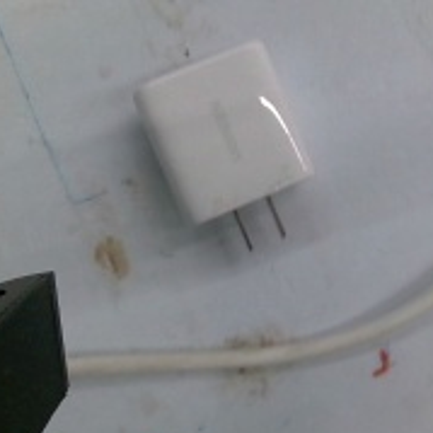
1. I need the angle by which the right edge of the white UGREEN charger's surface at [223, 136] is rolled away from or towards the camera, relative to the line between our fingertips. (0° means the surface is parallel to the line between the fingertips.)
Away by 3°
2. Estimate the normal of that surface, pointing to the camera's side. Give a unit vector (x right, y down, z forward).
[-0.01, -0.05, -1.00]
